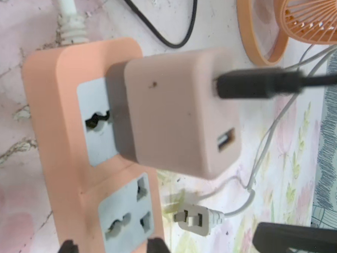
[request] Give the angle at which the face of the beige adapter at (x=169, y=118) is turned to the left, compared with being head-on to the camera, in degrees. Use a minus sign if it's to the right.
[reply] 34
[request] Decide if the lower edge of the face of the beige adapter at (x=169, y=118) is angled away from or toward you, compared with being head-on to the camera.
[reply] Away
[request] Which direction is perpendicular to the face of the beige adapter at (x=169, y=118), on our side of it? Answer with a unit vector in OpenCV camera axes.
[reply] x=-0.53, y=0.32, z=-0.79
